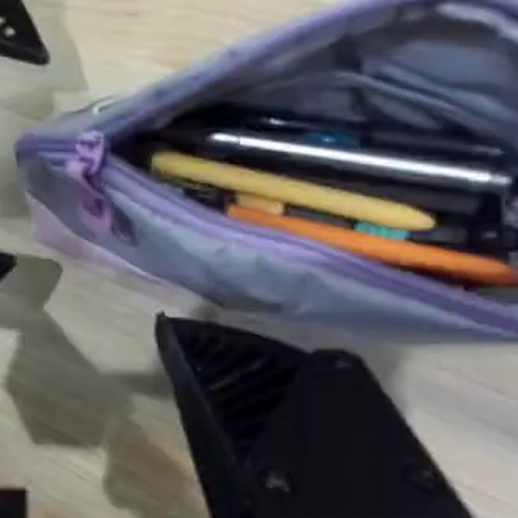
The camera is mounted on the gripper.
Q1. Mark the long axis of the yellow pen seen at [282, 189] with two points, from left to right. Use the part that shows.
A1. [152, 158] and [434, 225]

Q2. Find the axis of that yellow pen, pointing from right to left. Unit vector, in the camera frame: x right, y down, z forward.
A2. (-0.95, -0.28, -0.12)

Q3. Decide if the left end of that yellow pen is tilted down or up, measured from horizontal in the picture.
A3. up

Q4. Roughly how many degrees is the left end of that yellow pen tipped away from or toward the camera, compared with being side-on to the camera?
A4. toward by 7 degrees

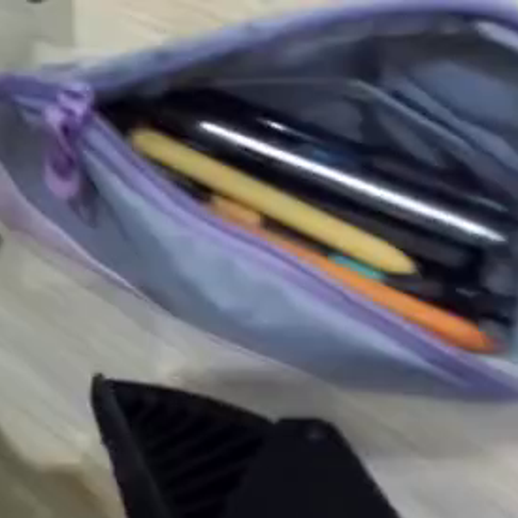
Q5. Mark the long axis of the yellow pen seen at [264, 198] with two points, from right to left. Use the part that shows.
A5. [414, 272] and [131, 133]

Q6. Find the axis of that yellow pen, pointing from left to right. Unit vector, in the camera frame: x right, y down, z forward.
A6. (0.86, 0.50, 0.15)

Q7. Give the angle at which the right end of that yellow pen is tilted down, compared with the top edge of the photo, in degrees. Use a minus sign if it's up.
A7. 26

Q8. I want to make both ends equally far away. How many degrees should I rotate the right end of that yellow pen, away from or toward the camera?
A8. turn it toward the camera by 7 degrees

